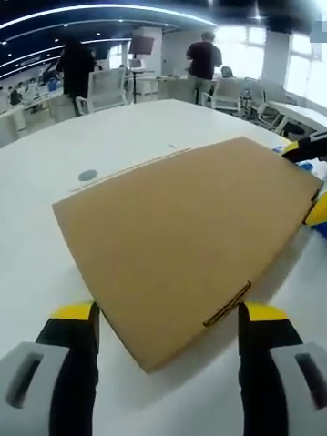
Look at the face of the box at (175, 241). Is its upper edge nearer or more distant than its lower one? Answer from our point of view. more distant
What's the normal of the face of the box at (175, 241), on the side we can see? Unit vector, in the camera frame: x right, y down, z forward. [0.04, -0.68, -0.73]
